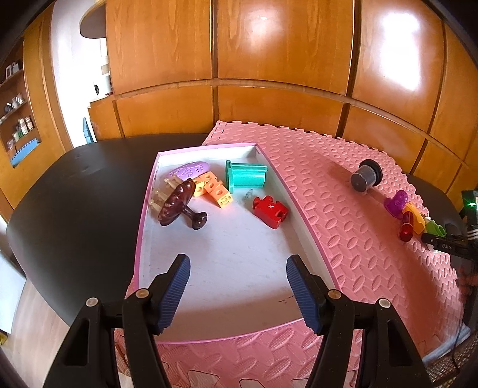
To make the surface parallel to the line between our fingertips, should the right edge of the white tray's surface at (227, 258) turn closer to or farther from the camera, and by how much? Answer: Turn it closer to the camera by 2 degrees
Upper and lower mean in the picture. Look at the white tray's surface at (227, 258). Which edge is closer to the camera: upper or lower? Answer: Lower
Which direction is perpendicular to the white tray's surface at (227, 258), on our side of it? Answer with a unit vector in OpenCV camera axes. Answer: [0.05, -0.74, -0.67]
